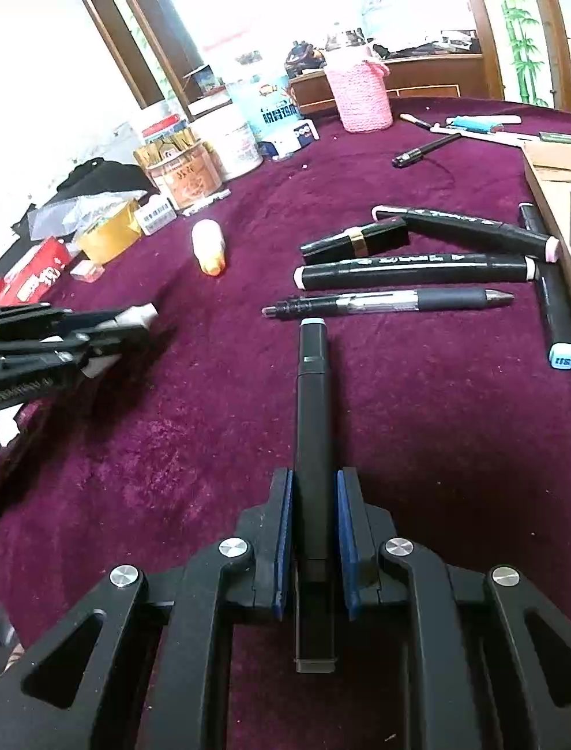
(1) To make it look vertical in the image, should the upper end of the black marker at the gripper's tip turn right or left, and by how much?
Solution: 0 degrees
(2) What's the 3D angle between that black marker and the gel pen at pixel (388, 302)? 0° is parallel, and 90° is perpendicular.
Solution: 79 degrees
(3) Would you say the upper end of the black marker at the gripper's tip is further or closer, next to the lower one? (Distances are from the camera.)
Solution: further
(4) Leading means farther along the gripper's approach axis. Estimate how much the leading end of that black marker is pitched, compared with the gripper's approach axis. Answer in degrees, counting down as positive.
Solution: -39
